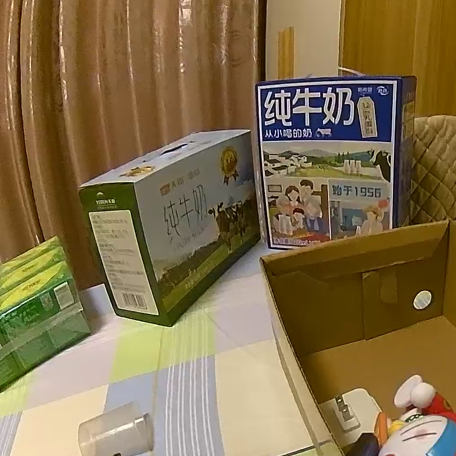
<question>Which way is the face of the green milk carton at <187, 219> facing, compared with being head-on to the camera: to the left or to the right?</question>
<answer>Right</answer>
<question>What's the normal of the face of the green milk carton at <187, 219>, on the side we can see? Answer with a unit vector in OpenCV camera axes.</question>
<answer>x=0.82, y=0.05, z=-0.57</answer>
